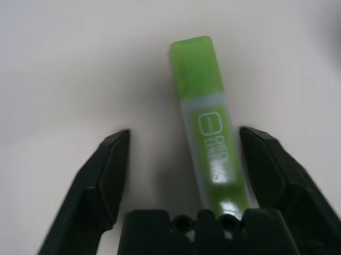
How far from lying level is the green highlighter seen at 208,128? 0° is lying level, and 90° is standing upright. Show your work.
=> Ends: lower 227,220; upper 190,38
Axis, upper to lower (right, down, forward): (0.17, 0.97, -0.15)
Up: (-0.06, -0.10, -0.99)
Result: 2 degrees
